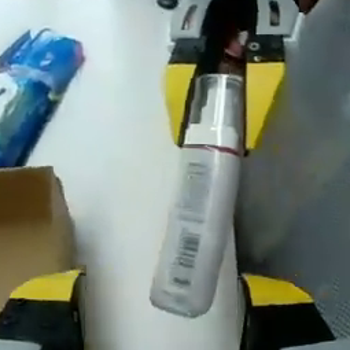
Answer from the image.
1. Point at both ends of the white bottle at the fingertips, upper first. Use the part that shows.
x=222, y=74 and x=179, y=315
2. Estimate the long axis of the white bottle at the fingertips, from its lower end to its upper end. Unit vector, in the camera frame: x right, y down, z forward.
[0.19, -0.97, 0.16]
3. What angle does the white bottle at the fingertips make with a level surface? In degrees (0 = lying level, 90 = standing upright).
27°.
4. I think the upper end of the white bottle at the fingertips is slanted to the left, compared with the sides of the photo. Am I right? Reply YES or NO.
NO
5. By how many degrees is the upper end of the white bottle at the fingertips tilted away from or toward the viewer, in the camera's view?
Away by 8°.
